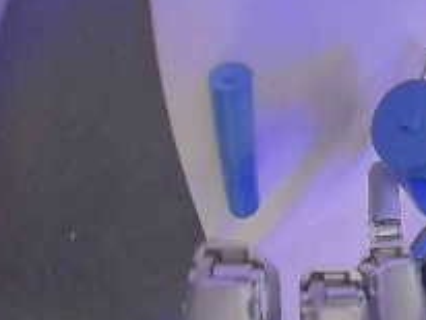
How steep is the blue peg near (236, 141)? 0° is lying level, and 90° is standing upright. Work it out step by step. Ends: upper (230, 62); lower (246, 218)
Axis, lower to upper (right, down, forward): (-0.18, -0.75, -0.64)
Up: (0.30, 0.60, -0.74)
Result: 2°
